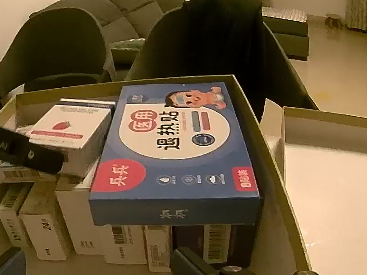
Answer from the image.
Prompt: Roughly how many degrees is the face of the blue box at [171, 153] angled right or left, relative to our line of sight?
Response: 4 deg left

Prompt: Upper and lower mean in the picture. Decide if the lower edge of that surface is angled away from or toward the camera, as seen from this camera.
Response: Toward the camera

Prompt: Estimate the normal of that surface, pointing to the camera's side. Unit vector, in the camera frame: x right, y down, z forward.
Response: [-0.02, -0.85, -0.53]

